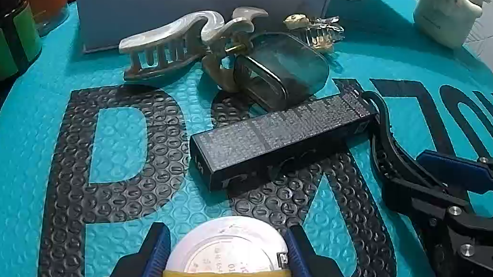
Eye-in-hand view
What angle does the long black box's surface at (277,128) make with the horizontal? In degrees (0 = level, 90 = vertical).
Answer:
1 deg.
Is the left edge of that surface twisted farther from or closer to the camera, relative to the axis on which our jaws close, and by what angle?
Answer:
Closer by 4 deg.
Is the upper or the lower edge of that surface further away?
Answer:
Upper.
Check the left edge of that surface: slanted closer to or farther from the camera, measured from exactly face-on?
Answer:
Closer.
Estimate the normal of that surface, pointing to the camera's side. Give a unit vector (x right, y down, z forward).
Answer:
x=0.15, y=-0.66, z=-0.74
